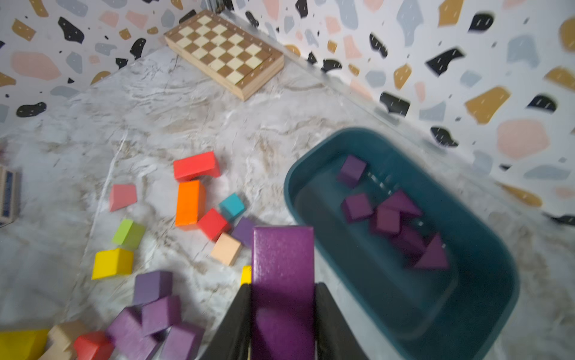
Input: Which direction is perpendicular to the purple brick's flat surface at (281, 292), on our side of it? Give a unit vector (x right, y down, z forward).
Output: [0.03, -0.19, -0.98]
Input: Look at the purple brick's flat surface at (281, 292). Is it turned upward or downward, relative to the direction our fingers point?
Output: Up
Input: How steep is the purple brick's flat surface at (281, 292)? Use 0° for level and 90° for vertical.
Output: 15 deg
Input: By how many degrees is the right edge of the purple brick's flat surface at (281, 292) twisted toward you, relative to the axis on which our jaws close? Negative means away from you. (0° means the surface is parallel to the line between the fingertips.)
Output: -1
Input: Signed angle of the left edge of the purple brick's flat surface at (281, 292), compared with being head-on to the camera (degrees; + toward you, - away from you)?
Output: 0
